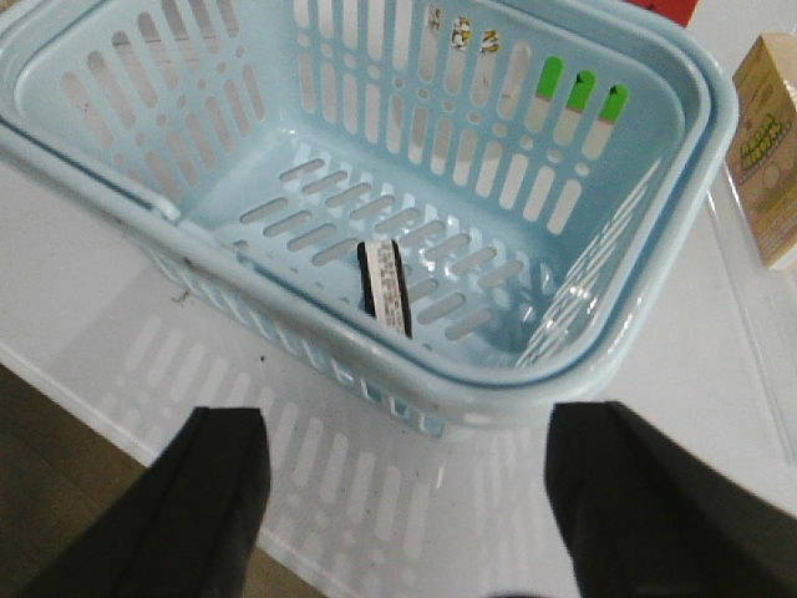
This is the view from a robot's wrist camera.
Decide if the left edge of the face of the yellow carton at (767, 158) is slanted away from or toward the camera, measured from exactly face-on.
Away from the camera

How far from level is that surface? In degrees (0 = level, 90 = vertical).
90 degrees

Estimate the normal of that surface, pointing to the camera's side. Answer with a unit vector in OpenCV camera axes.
[-1.00, 0.01, -0.04]

